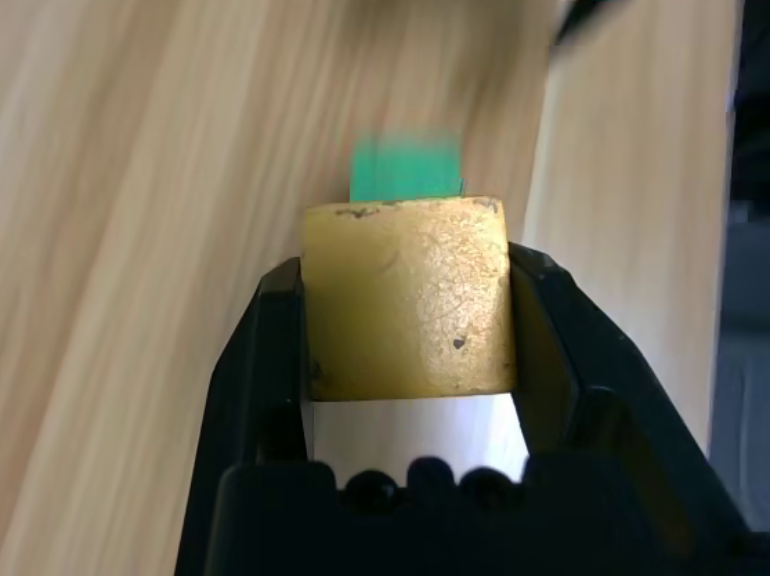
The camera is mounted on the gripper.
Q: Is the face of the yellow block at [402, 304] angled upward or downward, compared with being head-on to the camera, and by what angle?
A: 4° down.
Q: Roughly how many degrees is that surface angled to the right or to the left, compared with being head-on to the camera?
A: 2° right.
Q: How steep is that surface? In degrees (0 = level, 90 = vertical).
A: 13°.
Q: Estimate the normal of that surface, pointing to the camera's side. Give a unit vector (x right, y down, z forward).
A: [0.01, 0.04, -1.00]
